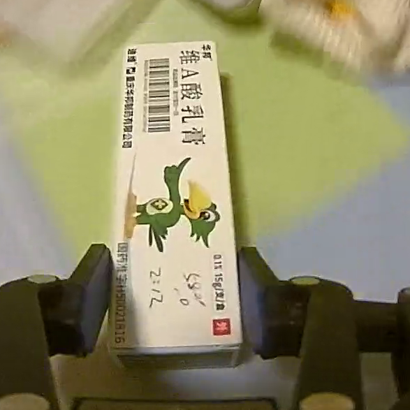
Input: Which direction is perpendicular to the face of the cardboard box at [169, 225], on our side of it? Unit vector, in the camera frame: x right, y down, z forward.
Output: [0.01, -0.53, -0.85]
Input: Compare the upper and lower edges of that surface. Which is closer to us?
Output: the lower edge
